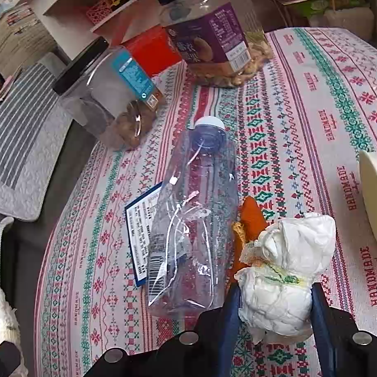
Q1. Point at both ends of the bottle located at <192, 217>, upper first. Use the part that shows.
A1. <214, 116> and <181, 320>

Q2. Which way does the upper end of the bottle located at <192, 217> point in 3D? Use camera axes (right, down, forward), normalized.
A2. x=0.16, y=-0.78, z=0.60

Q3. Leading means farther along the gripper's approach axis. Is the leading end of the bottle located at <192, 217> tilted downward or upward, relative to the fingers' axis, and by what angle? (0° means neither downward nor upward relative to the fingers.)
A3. Up by 46°

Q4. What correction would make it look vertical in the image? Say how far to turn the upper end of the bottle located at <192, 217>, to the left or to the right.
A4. Turn it left by 9°

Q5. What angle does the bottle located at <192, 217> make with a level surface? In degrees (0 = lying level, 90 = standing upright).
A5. 5°

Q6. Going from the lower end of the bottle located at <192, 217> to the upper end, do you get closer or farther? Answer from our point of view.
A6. Farther

